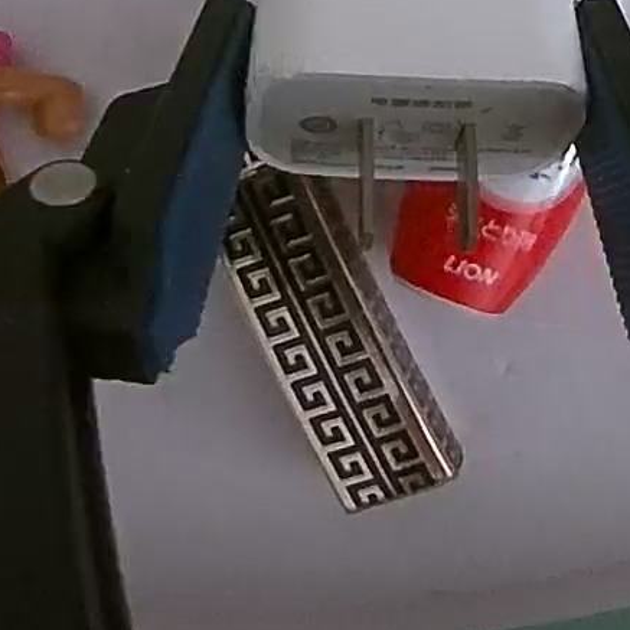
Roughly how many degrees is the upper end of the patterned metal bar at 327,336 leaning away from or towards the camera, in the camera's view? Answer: 11° towards the camera.
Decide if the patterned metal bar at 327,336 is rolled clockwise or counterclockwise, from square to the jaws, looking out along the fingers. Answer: Counterclockwise.
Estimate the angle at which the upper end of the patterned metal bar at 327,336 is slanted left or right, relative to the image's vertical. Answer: 27° left.
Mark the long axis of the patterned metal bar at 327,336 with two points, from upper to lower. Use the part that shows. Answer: 248,168 and 414,497
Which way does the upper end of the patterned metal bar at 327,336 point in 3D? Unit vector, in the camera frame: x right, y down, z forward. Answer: (-0.41, -0.90, -0.16)
